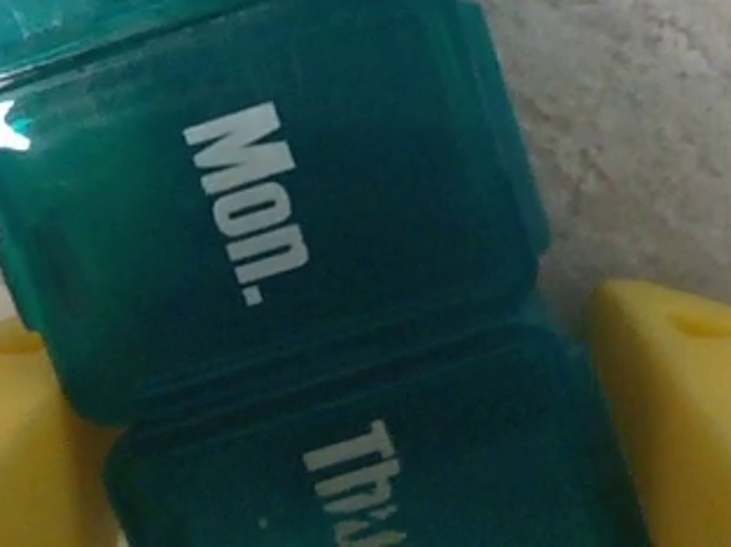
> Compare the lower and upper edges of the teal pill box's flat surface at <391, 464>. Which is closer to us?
Upper.
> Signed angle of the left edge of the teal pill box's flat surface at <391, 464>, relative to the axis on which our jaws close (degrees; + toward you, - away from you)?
3
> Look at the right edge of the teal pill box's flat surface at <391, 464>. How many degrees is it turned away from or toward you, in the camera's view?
5° away.
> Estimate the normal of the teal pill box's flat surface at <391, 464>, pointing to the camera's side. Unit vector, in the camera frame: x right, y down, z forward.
(0.05, 0.42, -0.90)
